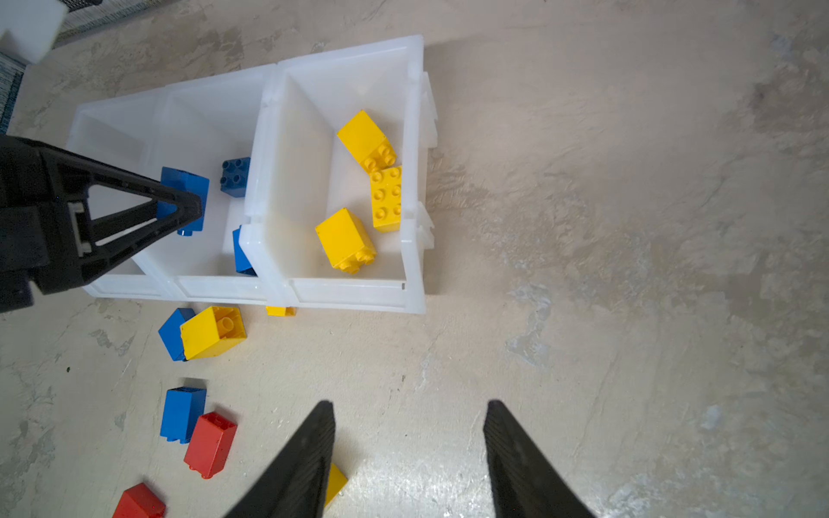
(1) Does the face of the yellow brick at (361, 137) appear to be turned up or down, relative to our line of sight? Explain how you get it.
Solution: Normal (right, down, forward): (-0.24, -0.15, -0.96)
Result: Up.
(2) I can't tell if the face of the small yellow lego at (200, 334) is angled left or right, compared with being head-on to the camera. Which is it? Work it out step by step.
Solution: Normal (right, down, forward): (-0.23, -0.19, -0.96)
Result: Left.
